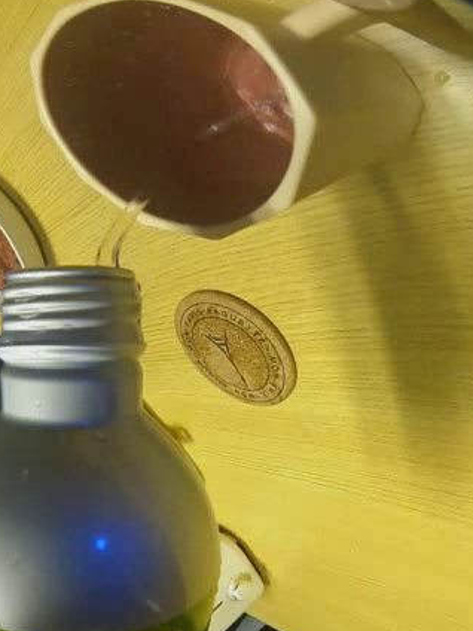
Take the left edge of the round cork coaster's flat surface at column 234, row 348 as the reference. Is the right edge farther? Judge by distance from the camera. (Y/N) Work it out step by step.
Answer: Normal (right, down, forward): [-0.57, 0.43, -0.70]
Result: N
